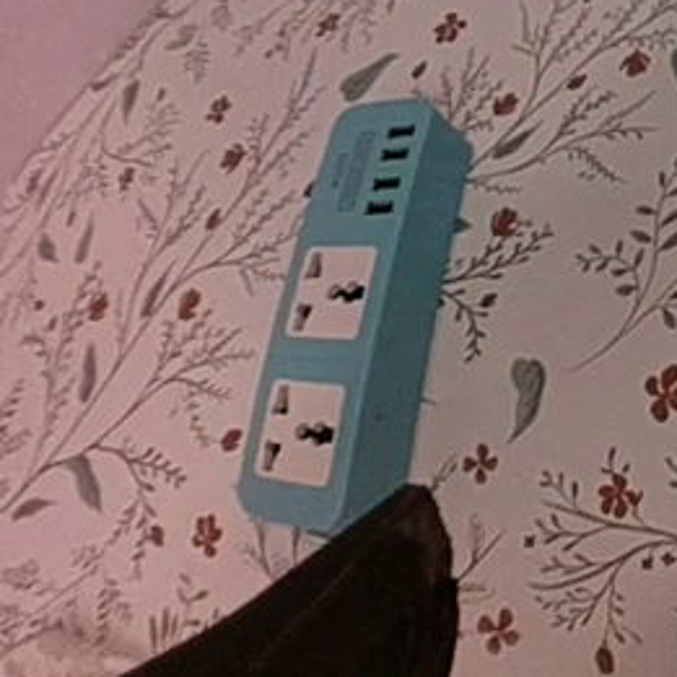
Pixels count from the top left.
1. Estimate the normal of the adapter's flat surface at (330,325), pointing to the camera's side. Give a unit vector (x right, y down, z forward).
x=-0.60, y=-0.34, z=-0.72
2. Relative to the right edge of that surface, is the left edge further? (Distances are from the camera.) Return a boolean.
True
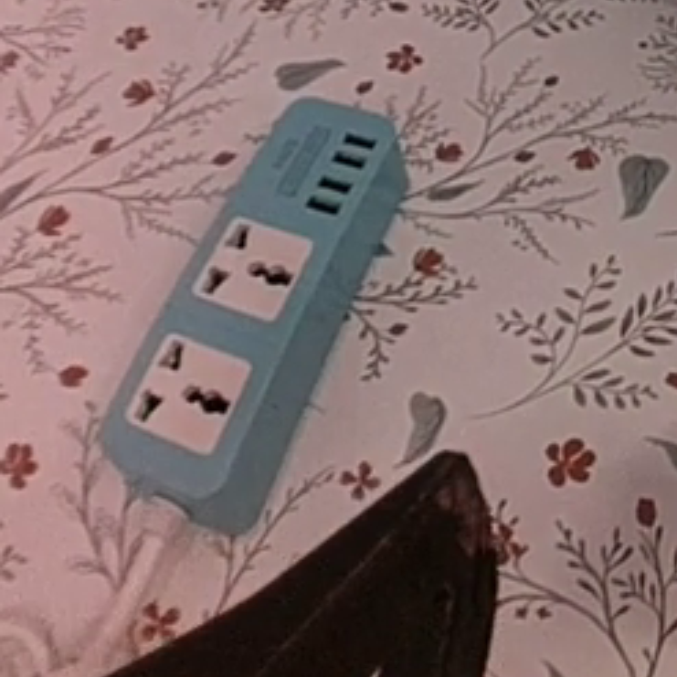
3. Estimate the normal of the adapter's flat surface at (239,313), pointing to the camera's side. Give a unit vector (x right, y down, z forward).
x=-0.21, y=-0.50, z=-0.84
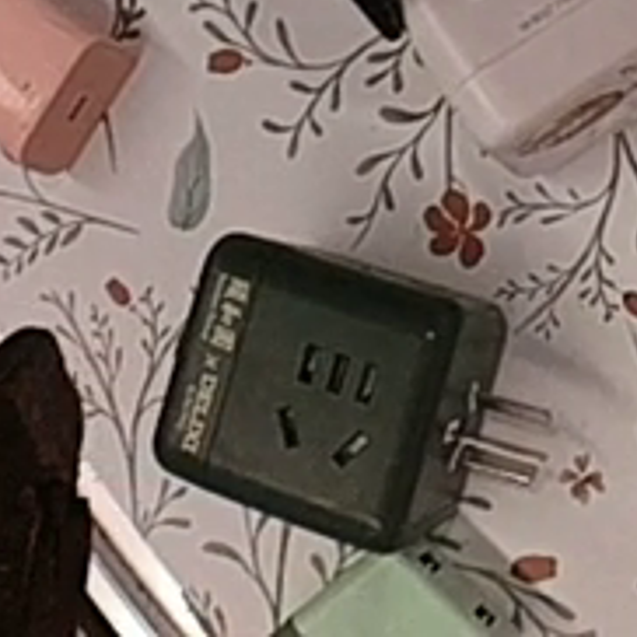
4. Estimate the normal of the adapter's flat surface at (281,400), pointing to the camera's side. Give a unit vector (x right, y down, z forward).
x=-0.31, y=-0.01, z=-0.95
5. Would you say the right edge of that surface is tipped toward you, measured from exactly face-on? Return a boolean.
True
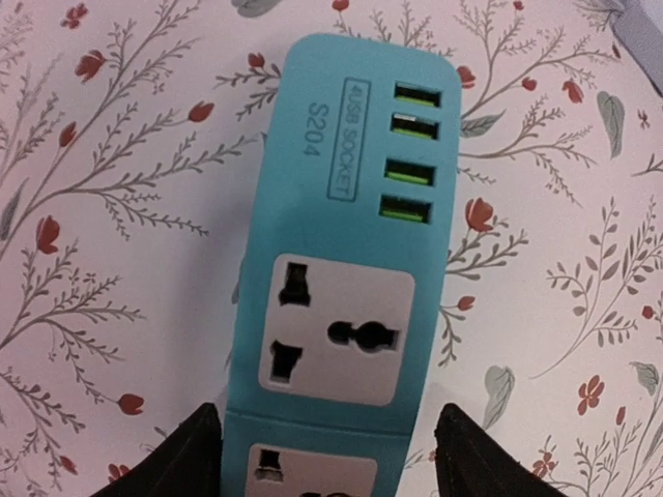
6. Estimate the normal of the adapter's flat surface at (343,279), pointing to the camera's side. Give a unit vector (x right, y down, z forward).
x=0.05, y=-0.05, z=-1.00
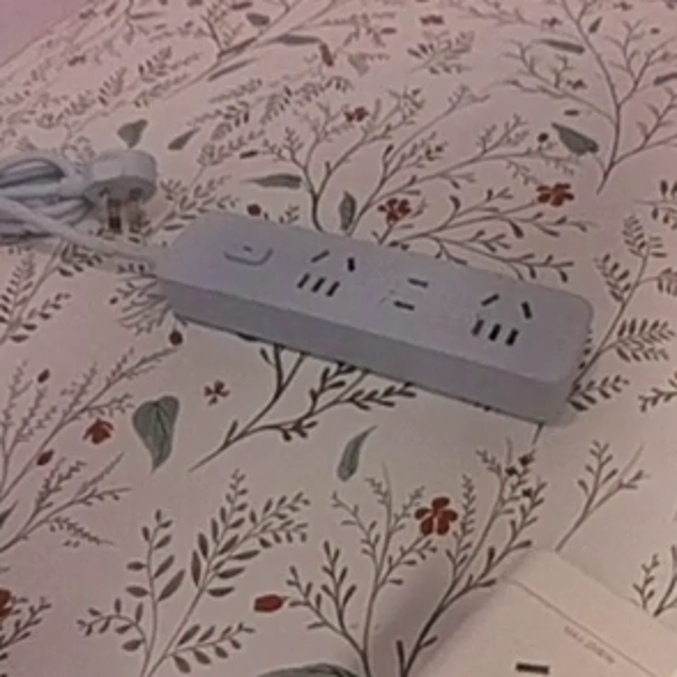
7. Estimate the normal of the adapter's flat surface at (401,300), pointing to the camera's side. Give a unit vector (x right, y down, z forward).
x=-0.15, y=-0.65, z=-0.75
